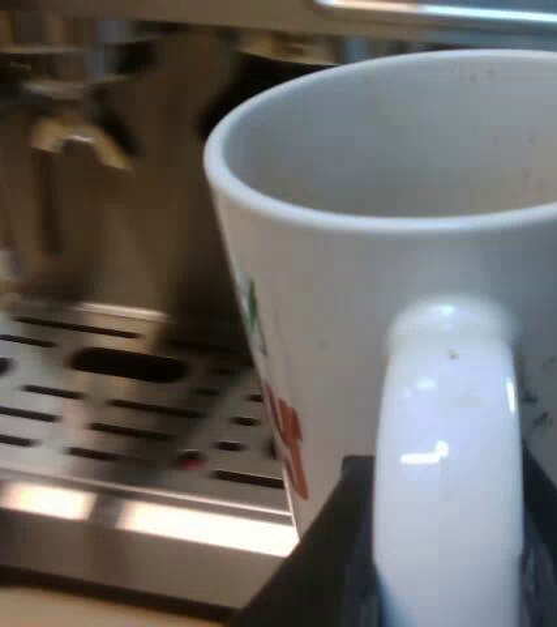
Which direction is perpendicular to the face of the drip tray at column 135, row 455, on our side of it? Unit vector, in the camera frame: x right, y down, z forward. [-0.06, -0.83, -0.56]
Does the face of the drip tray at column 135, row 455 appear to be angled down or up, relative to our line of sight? Up.
